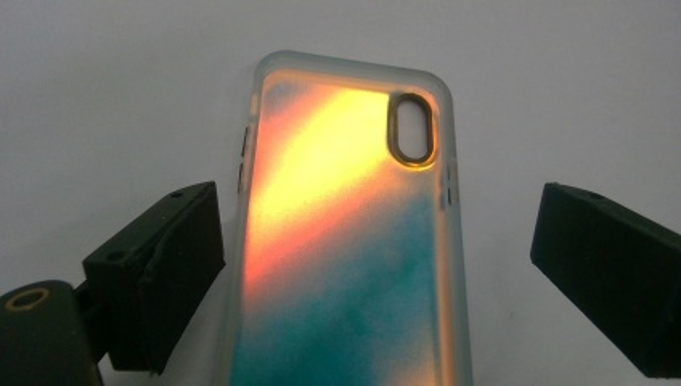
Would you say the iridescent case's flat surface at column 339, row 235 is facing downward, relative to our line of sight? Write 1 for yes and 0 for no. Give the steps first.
Normal (right, down, forward): x=0.19, y=-0.30, z=-0.93
Result: 0
